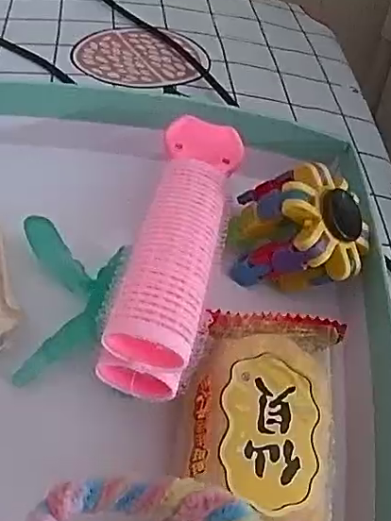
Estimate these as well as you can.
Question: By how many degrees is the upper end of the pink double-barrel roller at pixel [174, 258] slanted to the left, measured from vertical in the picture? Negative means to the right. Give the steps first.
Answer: Ends: upper [212, 121]; lower [131, 395]
Result: -17

